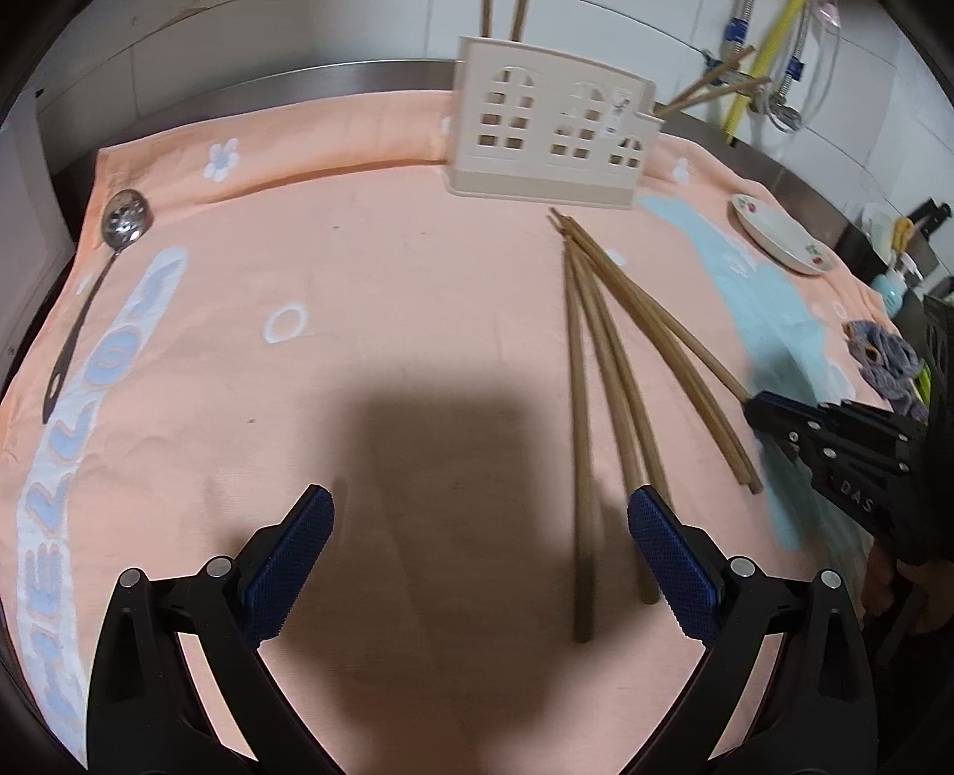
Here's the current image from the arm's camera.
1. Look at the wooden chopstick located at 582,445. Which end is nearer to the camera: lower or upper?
Lower
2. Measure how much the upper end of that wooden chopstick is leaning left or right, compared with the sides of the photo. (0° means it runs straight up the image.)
2 deg left
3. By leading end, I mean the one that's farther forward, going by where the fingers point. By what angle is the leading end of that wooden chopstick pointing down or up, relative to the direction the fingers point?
38 deg up
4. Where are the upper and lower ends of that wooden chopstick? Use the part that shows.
564,246 and 580,642
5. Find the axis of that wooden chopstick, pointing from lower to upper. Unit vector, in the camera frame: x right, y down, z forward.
x=0.11, y=-0.80, z=0.59
